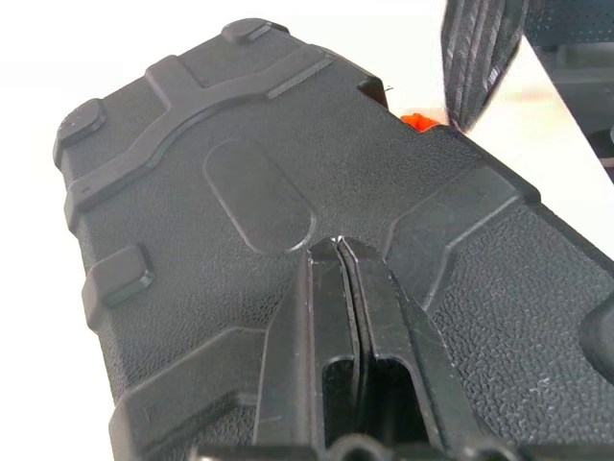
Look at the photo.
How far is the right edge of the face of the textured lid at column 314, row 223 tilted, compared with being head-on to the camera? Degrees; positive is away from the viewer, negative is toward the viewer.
-17
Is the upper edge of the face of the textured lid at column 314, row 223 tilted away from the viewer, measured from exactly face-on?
yes
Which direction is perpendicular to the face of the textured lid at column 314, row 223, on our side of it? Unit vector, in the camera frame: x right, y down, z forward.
x=-0.26, y=-0.53, z=-0.81
